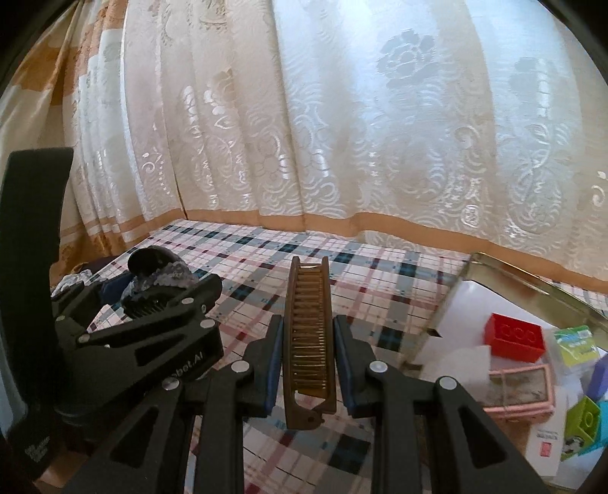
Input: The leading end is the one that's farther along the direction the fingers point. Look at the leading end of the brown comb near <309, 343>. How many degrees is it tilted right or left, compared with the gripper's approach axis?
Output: 0 degrees
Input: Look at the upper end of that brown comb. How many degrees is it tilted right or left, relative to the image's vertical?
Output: Left by 1 degree
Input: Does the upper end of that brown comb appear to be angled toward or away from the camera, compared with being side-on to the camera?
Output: Away
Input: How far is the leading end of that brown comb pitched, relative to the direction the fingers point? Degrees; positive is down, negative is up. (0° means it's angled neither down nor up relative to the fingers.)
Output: -32
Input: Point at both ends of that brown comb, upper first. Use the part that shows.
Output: <308, 256> and <310, 429>
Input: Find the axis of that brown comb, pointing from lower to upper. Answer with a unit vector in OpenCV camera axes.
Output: (0.00, -0.68, 0.73)
